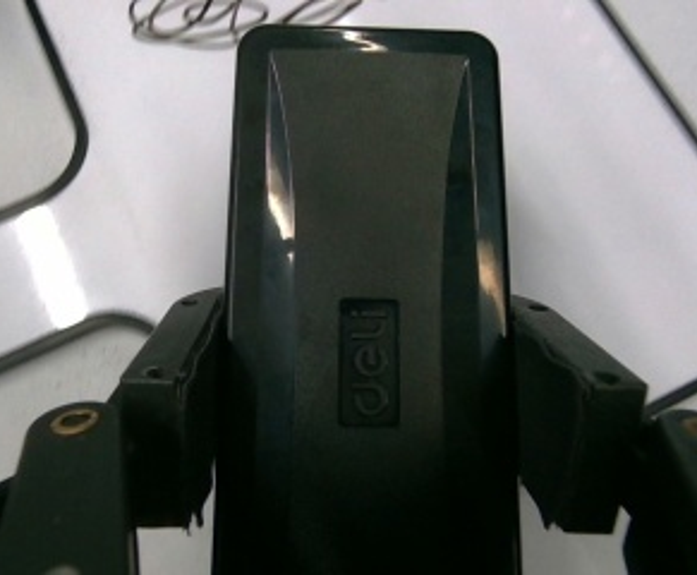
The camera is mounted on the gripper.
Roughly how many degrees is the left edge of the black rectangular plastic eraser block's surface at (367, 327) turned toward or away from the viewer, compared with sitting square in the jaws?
Toward the viewer by 1°.
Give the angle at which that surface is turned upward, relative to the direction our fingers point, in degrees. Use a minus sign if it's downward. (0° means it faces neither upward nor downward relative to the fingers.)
27
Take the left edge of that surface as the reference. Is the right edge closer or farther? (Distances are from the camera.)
Farther.
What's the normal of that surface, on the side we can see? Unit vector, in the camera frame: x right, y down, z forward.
[0.11, -0.15, -0.98]
